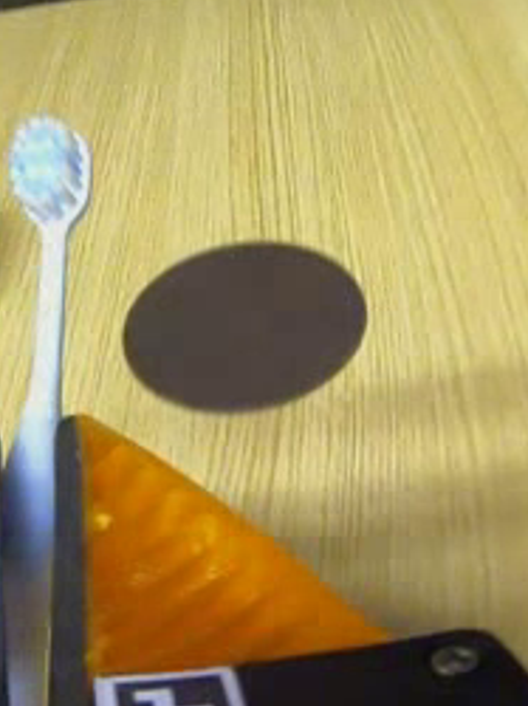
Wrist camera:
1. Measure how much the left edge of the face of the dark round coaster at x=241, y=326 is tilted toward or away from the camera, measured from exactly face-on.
away by 10 deg
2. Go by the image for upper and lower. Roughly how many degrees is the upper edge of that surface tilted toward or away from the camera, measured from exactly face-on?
away by 39 deg
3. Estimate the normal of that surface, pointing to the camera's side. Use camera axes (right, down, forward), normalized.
[-0.12, -0.60, -0.79]
